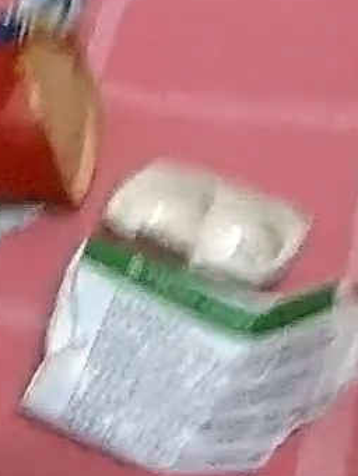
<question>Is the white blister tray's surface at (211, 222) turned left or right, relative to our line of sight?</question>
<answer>left</answer>
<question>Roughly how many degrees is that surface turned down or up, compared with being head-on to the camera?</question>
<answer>up by 47 deg</answer>
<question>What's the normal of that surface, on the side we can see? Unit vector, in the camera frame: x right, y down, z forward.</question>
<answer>[-0.18, -0.71, -0.68]</answer>
